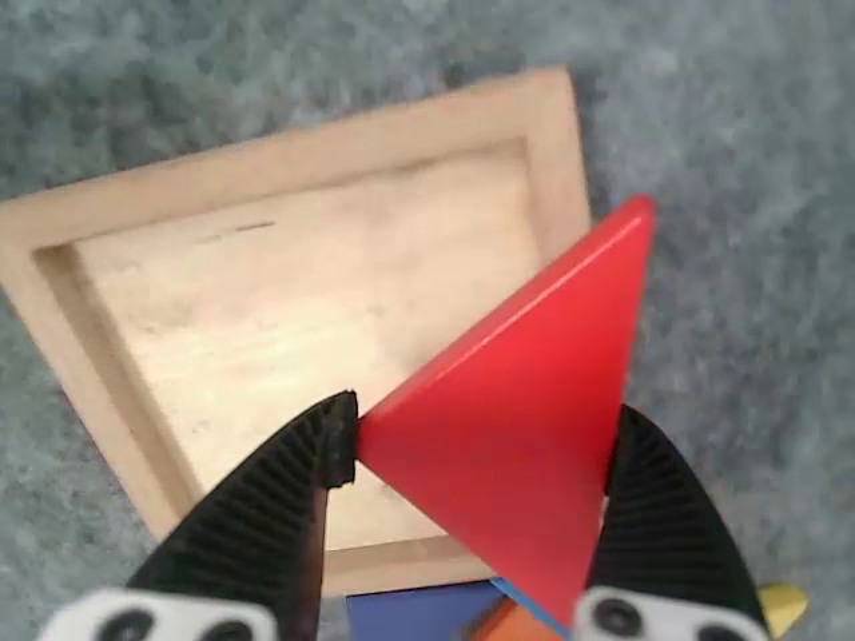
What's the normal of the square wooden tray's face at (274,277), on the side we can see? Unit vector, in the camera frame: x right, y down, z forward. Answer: x=-0.04, y=0.48, z=-0.88
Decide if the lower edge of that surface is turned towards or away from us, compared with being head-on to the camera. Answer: Away.
